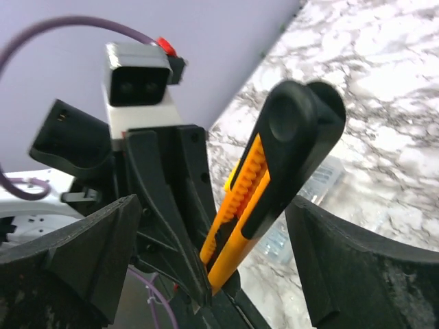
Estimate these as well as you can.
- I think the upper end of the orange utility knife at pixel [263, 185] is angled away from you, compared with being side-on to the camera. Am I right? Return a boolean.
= False
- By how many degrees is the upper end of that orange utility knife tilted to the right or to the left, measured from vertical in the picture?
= Right by 30 degrees.
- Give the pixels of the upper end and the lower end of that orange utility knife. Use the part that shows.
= [323, 82] and [203, 286]
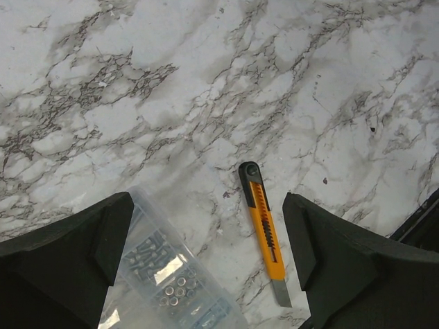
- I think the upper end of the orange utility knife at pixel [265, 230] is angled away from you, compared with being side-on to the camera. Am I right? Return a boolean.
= False
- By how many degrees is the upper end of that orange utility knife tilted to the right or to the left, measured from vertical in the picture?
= Left by 15 degrees.
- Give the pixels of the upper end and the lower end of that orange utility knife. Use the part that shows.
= [247, 162] and [286, 308]
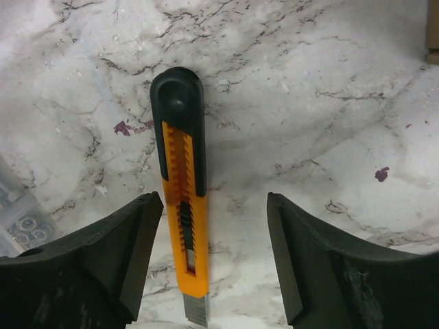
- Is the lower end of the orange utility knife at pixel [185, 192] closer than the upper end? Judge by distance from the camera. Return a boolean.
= False
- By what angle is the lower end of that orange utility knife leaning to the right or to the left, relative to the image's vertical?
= Right by 5 degrees.
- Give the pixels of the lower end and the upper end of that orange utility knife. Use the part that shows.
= [197, 327] and [175, 67]
